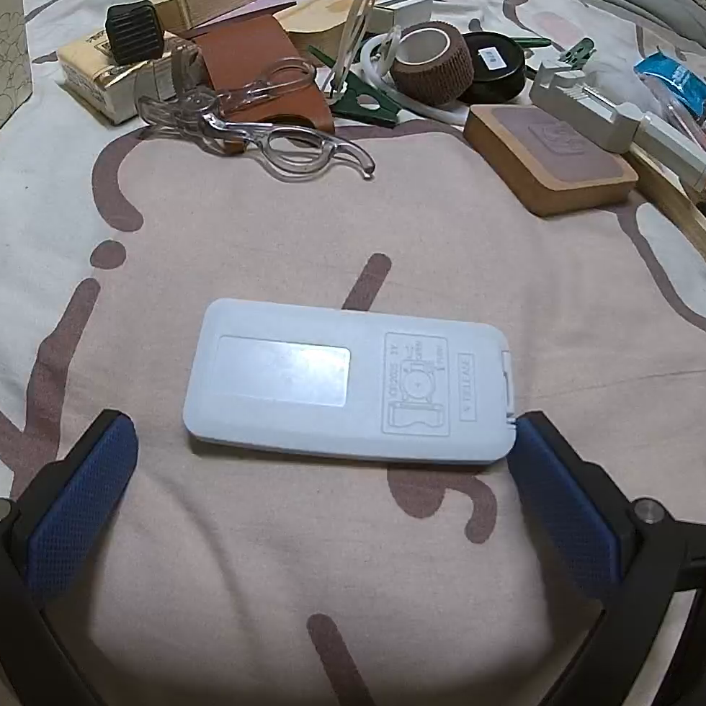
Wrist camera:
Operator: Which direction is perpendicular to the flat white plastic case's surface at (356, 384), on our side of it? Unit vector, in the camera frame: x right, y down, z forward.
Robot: x=0.11, y=-0.42, z=-0.90
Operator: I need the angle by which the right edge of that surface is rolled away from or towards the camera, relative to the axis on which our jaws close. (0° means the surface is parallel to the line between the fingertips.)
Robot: 1° away.
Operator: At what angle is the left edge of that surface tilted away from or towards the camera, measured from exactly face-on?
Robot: 7° towards.
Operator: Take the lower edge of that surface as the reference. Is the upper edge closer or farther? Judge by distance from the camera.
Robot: Farther.
